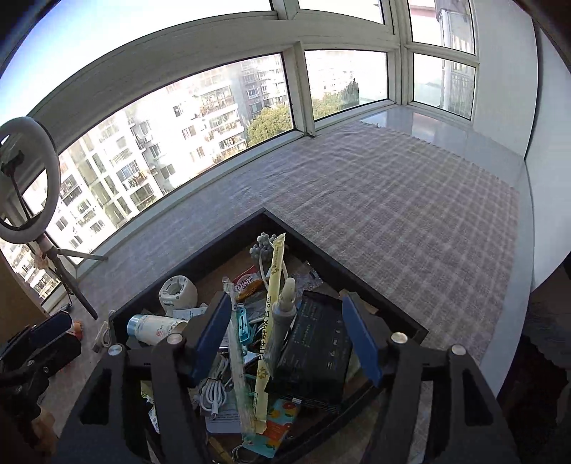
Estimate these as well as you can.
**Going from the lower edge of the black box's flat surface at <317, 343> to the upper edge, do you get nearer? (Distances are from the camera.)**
No.

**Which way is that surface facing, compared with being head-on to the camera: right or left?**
Right.

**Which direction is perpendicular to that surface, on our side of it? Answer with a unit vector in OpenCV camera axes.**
x=0.12, y=-0.78, z=-0.61

